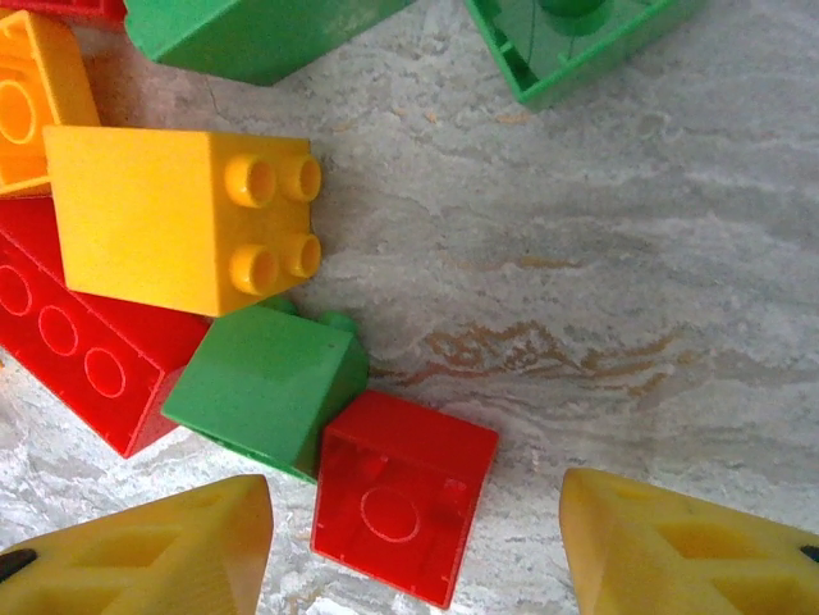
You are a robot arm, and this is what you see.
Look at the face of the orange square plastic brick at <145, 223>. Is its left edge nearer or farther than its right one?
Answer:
Farther
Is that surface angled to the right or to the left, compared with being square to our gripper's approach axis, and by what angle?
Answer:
19° left
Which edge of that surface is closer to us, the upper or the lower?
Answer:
Upper
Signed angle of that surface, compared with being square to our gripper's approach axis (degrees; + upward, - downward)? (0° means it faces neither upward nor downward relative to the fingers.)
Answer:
10
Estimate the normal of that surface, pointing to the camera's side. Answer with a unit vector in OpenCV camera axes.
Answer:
[-0.33, 0.25, -0.91]
